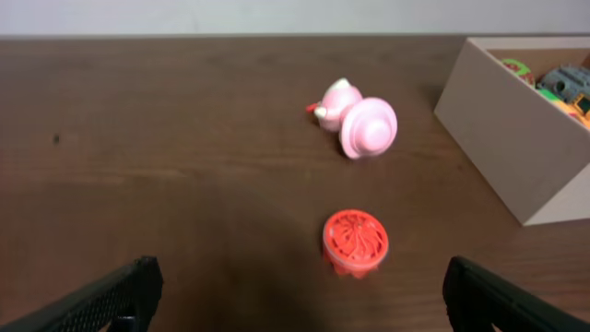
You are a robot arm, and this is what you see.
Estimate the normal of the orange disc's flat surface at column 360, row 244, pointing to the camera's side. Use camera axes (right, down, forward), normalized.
x=0.04, y=-0.67, z=-0.74

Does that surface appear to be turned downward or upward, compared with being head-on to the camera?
Up

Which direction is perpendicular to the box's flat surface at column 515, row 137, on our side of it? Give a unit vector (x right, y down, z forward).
x=-0.98, y=0.13, z=-0.13

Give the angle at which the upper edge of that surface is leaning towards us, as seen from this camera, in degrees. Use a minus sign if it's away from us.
8

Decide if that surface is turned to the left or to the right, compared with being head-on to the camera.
Left

